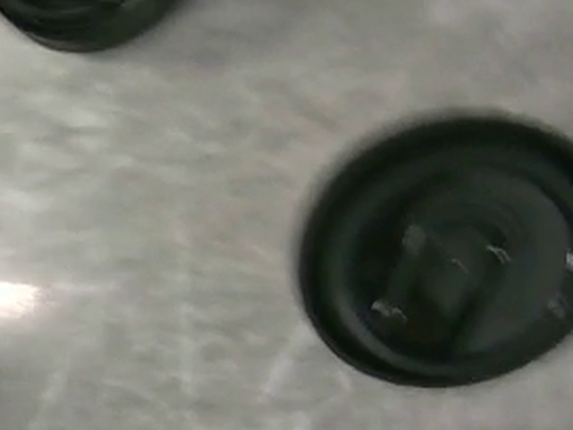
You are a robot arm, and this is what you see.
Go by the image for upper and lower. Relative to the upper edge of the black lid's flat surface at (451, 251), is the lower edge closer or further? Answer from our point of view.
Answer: further
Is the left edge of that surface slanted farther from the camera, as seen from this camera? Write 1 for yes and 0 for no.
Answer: 0
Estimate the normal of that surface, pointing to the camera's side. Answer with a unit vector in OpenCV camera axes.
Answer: [0.07, 0.15, -0.99]
